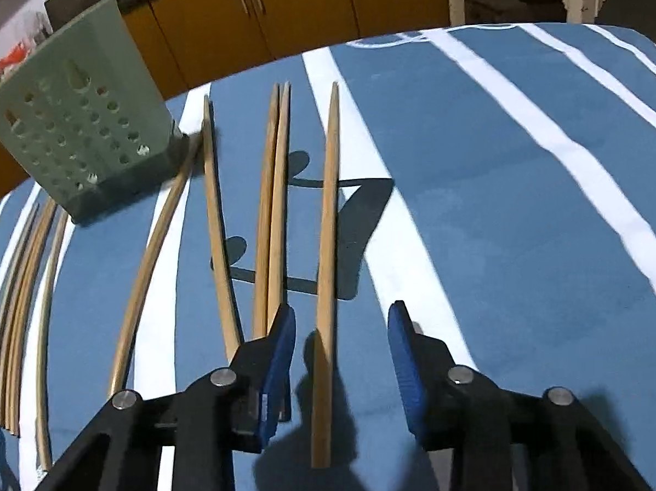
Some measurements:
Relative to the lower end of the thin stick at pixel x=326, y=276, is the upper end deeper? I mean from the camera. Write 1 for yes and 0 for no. 1
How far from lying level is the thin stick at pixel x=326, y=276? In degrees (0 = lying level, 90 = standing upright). 1°.
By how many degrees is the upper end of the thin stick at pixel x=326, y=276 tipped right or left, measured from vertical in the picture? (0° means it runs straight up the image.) Right by 2°.
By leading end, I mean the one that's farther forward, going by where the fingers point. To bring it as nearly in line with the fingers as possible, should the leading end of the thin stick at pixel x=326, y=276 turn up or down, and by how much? Turn it down by 36°.
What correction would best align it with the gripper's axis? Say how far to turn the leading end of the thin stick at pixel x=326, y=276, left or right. Turn it left by 1°.
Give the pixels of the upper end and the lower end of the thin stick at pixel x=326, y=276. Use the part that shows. x=335, y=82 and x=321, y=468
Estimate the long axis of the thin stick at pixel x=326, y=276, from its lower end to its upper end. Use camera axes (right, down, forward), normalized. x=0.03, y=-0.81, z=0.58
